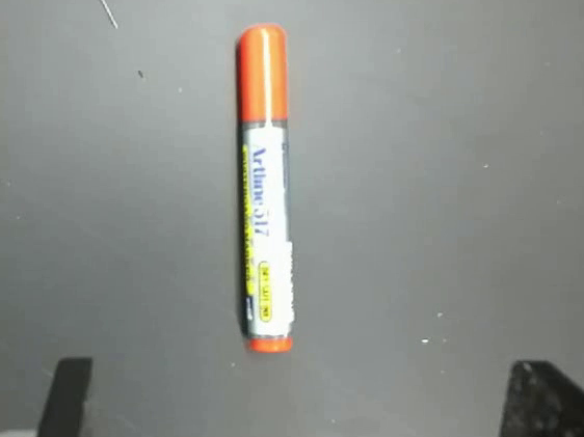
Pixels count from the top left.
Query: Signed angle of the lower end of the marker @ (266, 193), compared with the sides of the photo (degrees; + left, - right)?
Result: -2
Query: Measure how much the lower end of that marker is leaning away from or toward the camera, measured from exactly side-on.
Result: Away from the camera by 1 deg.
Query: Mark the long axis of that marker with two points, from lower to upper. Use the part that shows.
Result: (271, 352) and (259, 24)
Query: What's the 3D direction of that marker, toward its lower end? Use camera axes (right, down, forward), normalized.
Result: x=0.04, y=1.00, z=0.05
